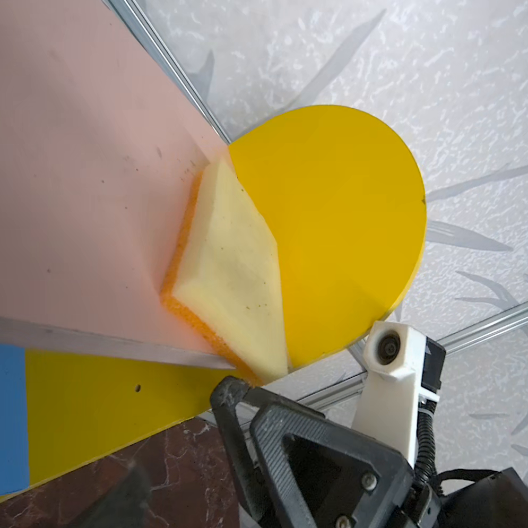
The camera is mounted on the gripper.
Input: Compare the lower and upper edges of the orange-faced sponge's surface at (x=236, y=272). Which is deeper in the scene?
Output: Upper
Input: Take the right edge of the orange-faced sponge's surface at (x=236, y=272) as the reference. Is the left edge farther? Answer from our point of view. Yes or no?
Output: No
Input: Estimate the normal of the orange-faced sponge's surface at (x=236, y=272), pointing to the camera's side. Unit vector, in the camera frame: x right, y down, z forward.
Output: (0.88, -0.34, -0.34)
